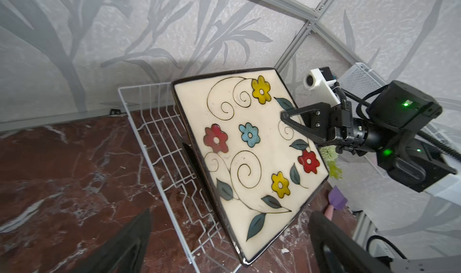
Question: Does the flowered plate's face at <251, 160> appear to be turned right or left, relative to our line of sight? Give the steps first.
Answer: Normal (right, down, forward): [0.51, -0.31, -0.80]
Result: Right

